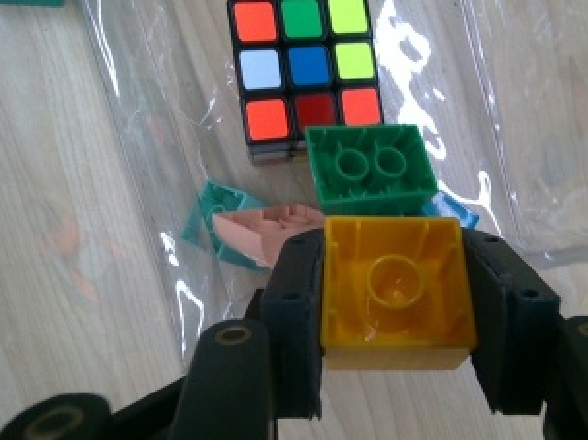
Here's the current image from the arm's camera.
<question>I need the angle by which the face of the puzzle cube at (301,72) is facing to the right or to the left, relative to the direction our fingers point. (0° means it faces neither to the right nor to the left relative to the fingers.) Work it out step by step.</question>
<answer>Normal (right, down, forward): [0.06, -0.01, -1.00]
Fingers: [0.14, -0.28, 0.95]
Result: Right by 12 deg.</answer>
